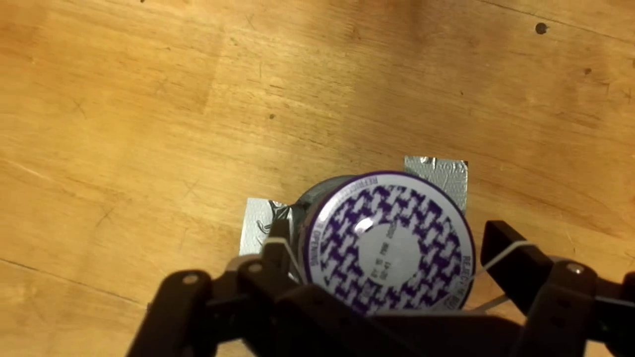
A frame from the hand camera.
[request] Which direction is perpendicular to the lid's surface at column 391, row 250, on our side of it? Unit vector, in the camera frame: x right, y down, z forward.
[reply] (0.04, -0.09, -0.99)
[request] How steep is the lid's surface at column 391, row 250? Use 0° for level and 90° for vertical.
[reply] 3 deg
